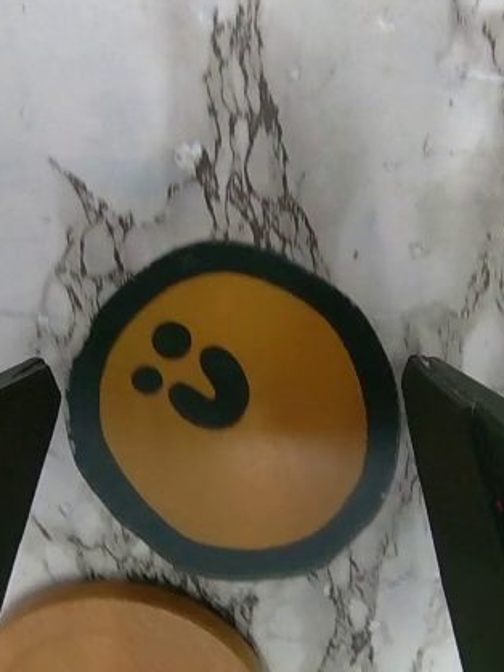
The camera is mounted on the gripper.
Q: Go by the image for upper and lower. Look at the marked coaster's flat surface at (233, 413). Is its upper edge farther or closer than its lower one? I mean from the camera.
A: closer
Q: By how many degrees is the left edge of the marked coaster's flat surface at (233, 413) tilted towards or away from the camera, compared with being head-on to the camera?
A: away from the camera by 4 degrees
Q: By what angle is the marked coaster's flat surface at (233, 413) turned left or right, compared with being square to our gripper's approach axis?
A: left by 2 degrees
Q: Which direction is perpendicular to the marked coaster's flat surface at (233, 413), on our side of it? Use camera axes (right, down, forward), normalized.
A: [-0.03, 0.31, -0.95]
